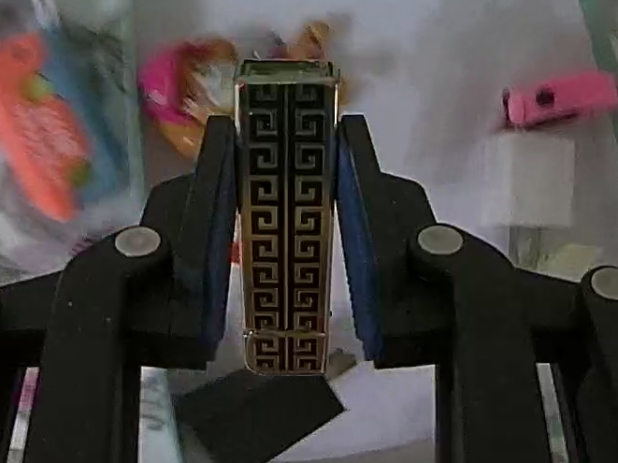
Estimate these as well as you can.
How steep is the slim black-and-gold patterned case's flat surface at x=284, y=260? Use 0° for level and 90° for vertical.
36°.

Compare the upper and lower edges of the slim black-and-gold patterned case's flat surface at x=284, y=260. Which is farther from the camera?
Lower.

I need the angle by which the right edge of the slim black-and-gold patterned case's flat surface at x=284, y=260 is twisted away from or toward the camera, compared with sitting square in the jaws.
Toward by 2°.

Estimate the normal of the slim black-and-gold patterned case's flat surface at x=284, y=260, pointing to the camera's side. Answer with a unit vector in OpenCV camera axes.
x=0.02, y=0.55, z=-0.84

